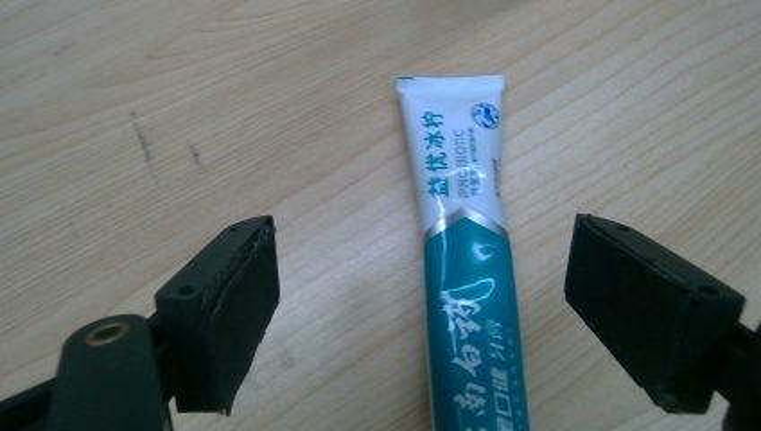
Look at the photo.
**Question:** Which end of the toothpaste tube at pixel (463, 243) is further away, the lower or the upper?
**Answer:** upper

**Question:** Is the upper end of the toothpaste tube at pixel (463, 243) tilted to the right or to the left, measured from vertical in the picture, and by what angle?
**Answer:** 5 degrees left

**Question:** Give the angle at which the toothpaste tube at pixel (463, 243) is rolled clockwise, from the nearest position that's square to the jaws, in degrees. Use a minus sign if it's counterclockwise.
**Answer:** -1

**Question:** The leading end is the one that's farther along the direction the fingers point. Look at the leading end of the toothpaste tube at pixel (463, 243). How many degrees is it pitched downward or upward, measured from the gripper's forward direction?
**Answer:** 52 degrees up

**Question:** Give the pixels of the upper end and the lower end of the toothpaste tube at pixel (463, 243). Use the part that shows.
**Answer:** (449, 69) and (478, 430)

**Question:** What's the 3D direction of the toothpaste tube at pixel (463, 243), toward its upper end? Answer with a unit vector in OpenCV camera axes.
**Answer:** (-0.01, -0.94, 0.33)

